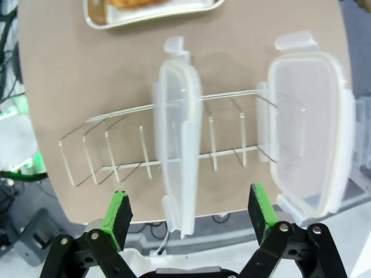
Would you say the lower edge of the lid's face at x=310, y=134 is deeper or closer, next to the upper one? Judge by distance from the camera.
deeper
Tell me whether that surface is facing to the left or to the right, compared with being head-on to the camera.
to the left
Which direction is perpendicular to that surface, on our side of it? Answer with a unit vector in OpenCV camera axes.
[-0.99, 0.14, -0.05]
